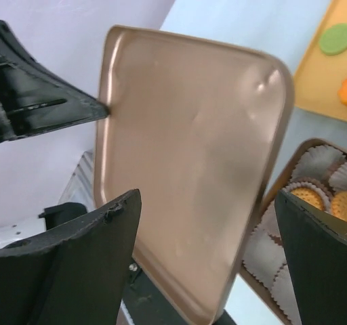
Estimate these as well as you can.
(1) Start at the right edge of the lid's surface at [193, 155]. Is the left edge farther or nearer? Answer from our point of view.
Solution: farther
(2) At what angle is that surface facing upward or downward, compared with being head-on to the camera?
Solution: 4° down
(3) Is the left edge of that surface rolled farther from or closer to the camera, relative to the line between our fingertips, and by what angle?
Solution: 44° farther
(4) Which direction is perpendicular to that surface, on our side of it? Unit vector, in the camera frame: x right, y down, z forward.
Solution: x=-0.79, y=0.07, z=-0.61
